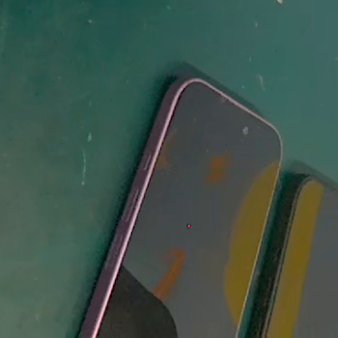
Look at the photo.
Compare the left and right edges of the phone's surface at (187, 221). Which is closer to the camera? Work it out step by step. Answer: Normal (right, down, forward): [0.67, 0.15, -0.73]
Result: Left
